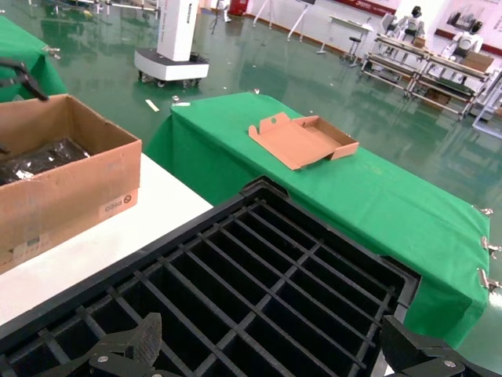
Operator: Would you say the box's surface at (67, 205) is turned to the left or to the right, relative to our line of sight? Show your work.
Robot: Normal (right, down, forward): [0.76, 0.53, -0.38]
Result: right
